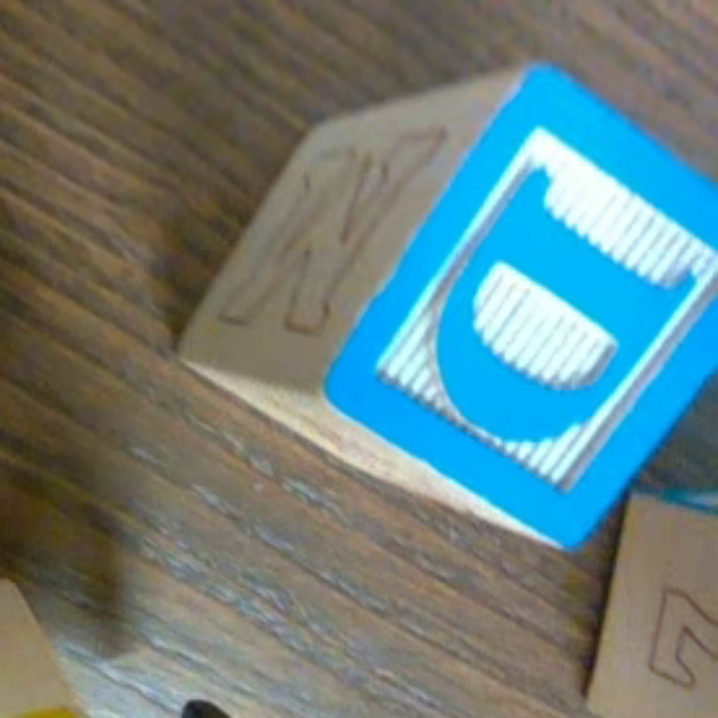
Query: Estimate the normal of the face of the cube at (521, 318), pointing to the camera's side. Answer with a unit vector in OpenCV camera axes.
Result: [0.52, 0.12, -0.85]
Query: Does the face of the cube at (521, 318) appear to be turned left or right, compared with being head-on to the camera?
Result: right
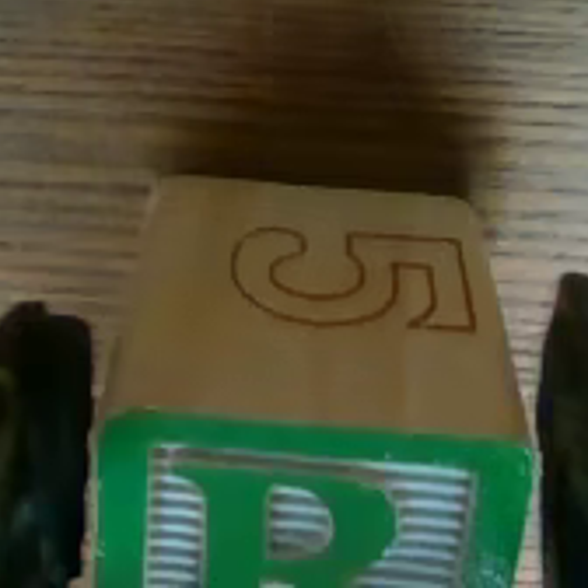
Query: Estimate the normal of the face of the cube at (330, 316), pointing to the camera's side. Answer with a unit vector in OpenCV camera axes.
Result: [0.09, -0.77, -0.64]
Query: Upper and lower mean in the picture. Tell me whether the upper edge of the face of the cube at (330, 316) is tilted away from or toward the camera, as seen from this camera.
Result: away
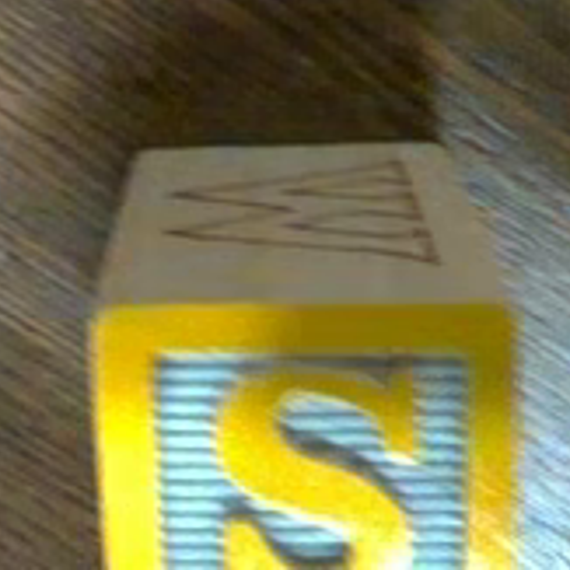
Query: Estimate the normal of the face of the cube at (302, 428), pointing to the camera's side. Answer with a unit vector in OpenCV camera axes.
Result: [0.00, 0.41, -0.91]
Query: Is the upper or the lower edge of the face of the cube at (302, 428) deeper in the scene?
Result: lower
